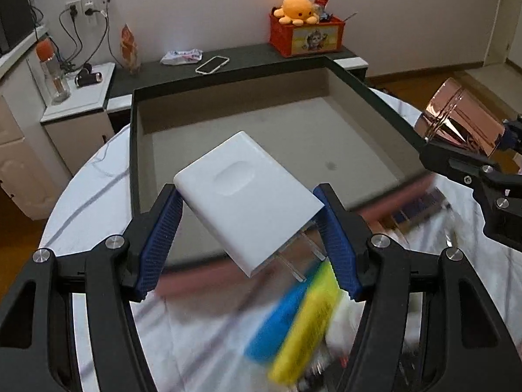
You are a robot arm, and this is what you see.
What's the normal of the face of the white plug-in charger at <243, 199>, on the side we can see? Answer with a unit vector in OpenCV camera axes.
x=0.05, y=-0.44, z=-0.89

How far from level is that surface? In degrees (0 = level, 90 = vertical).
10 degrees

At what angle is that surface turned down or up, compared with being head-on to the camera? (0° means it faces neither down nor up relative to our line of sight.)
26 degrees up

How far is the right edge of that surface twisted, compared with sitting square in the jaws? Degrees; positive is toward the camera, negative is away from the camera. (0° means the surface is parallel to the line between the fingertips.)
1

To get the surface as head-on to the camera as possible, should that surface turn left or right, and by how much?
0 degrees

